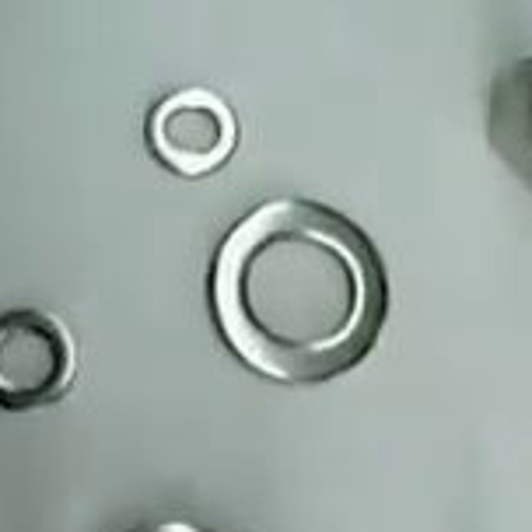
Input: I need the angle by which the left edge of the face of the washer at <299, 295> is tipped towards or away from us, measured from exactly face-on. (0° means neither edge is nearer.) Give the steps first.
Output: Normal (right, down, forward): [0.19, -0.27, -0.94]
Result: 14 deg towards us
